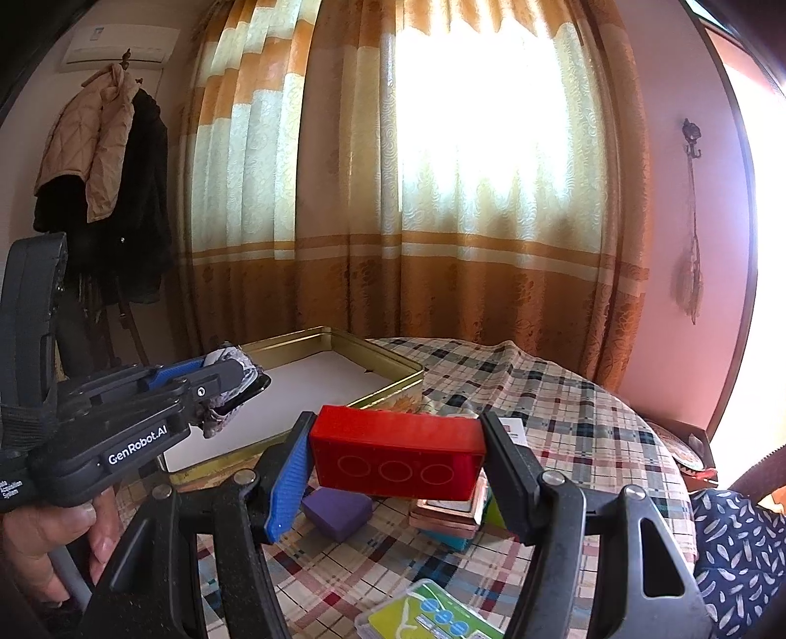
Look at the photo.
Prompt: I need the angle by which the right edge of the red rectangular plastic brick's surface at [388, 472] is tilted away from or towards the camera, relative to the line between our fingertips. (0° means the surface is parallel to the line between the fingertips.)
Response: 8° towards the camera

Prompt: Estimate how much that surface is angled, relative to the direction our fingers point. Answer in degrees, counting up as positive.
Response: -5

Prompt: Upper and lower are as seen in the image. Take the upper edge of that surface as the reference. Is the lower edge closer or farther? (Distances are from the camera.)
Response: Farther

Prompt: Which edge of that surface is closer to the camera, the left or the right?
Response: The right edge

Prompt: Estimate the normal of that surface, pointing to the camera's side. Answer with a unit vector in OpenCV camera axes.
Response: x=-0.14, y=0.27, z=-0.95

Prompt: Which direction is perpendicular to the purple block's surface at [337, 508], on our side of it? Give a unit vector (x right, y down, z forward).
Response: x=0.04, y=-0.95, z=-0.30

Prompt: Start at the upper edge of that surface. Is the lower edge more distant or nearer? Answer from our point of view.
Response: Nearer

